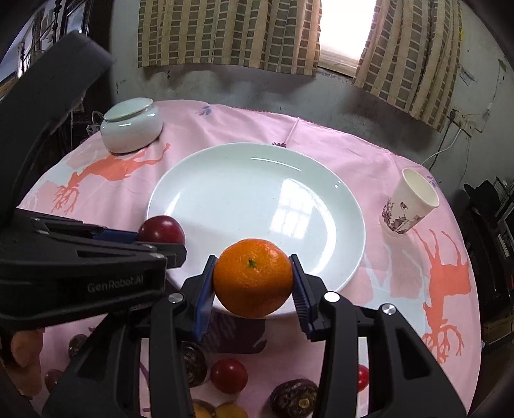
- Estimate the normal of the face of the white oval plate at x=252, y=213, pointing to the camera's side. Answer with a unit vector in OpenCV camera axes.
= x=0.10, y=-0.66, z=-0.74
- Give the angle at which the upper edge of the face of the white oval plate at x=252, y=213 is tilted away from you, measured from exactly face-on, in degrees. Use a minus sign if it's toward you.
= 40
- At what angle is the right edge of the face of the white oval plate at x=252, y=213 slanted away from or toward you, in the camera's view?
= Away by 6 deg
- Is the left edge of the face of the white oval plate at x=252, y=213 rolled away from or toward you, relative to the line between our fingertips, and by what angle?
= Toward by 5 deg
